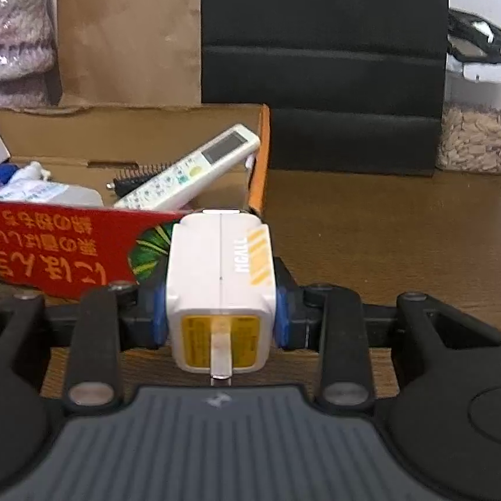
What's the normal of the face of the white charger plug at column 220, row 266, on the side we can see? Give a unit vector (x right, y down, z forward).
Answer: x=0.05, y=-0.74, z=-0.67
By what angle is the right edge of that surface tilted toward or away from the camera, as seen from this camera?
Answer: 0°
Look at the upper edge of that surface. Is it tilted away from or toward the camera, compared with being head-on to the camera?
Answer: away from the camera
